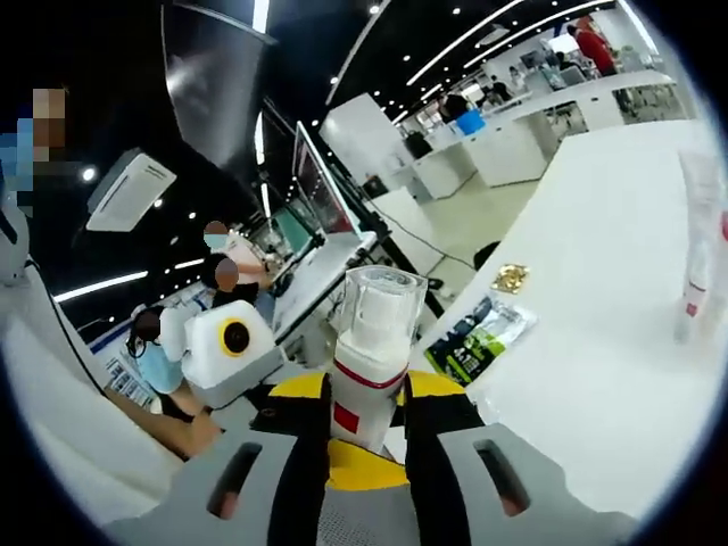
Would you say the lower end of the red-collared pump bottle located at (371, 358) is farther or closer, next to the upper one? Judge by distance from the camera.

Farther

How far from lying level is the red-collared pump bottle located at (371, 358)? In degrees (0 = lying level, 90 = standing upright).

45°

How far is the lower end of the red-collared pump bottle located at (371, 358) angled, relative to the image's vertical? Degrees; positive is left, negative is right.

10

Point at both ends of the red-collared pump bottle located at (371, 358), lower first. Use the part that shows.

(354, 448) and (387, 266)

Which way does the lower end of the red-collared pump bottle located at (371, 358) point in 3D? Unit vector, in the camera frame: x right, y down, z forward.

[-0.13, 0.97, 0.22]

